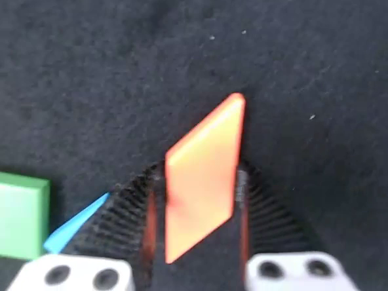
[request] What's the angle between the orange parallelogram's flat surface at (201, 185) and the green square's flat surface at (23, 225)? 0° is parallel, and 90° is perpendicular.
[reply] 6°
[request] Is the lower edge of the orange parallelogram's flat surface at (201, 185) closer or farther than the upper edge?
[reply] farther
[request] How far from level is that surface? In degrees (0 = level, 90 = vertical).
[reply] 6°
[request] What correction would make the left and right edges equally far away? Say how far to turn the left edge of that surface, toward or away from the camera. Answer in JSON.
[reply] {"turn": "away", "degrees": 6}
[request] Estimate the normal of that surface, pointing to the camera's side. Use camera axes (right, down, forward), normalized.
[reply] x=0.07, y=0.45, z=-0.89
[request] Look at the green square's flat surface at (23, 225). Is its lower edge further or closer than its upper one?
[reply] further
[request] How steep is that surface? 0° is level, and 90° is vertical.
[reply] 1°
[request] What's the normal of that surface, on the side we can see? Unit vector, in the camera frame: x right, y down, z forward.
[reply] x=0.00, y=0.37, z=-0.93
